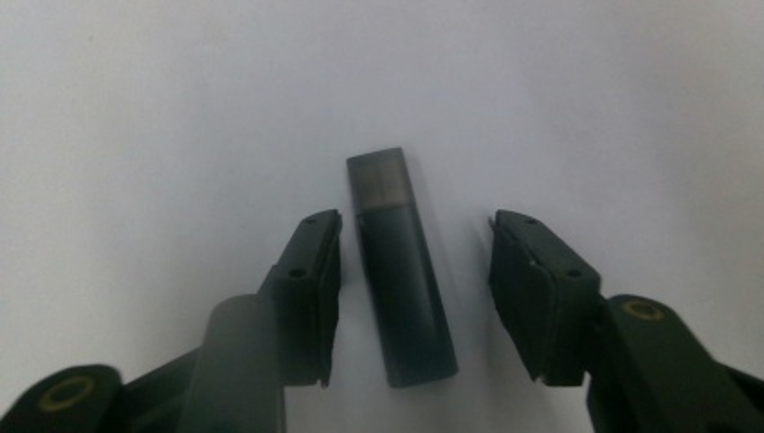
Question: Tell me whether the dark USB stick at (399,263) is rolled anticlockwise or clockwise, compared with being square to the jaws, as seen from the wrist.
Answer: Anticlockwise.

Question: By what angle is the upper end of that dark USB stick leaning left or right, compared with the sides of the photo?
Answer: Left by 12°.

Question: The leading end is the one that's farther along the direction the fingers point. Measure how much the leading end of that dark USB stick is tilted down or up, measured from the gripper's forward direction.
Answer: Up by 65°.

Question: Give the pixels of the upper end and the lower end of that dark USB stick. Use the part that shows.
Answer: (375,153) and (424,382)

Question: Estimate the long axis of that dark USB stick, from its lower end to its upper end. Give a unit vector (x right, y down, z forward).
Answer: (-0.21, -0.97, 0.12)

